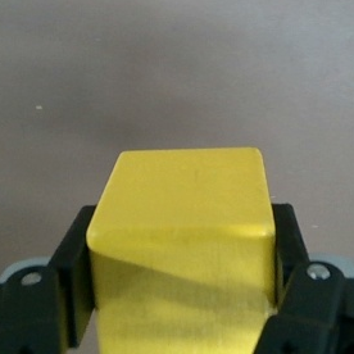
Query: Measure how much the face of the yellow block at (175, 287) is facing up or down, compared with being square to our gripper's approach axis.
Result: down by 4°
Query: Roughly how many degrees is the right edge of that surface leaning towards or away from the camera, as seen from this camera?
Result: towards the camera by 6°
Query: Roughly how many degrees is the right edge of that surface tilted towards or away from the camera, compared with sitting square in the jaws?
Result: towards the camera by 1°
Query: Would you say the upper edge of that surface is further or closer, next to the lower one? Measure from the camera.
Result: closer
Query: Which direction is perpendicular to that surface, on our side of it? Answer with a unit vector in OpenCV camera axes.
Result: [-0.09, 0.42, -0.90]
